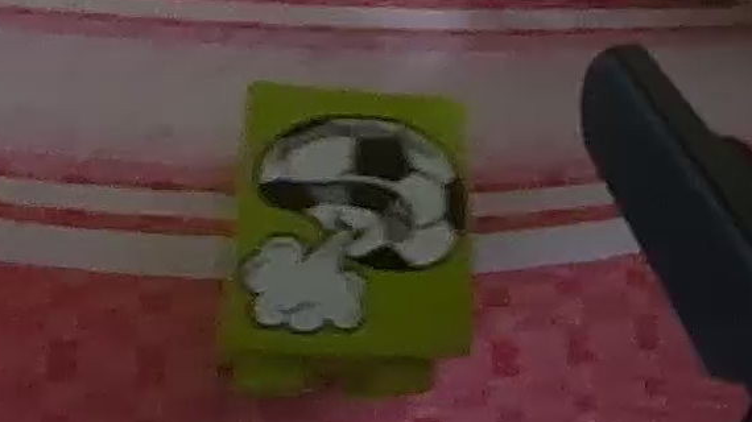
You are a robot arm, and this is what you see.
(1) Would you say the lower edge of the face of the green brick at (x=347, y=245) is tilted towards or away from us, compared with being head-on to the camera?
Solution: towards
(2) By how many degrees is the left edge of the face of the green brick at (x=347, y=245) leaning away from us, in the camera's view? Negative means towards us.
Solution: -12
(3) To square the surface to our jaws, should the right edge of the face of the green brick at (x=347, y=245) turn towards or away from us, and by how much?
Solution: turn it towards us by 5°
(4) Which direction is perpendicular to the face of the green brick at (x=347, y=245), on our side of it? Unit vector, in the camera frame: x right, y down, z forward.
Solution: (0.23, -0.28, -0.93)
